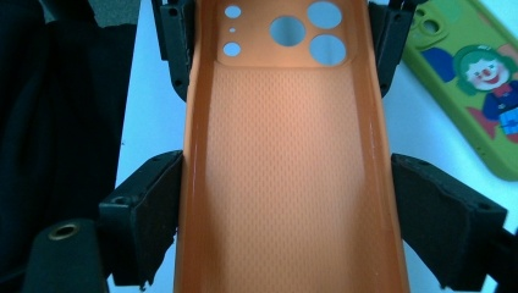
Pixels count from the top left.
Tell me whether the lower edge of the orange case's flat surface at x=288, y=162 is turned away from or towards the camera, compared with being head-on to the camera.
towards the camera
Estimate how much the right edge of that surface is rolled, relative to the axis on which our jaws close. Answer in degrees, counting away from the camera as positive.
1
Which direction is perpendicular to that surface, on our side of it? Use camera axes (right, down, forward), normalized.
(0.02, -0.30, -0.95)
